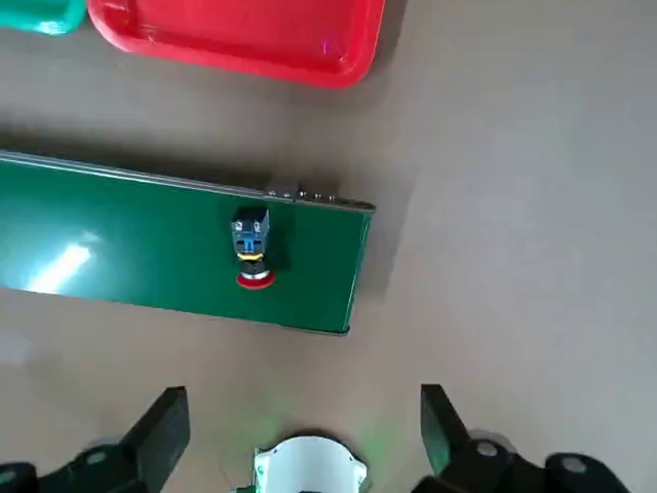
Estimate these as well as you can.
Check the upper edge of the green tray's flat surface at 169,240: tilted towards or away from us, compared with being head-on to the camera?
towards us
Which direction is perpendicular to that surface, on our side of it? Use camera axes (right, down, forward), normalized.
(-0.01, 0.43, -0.90)
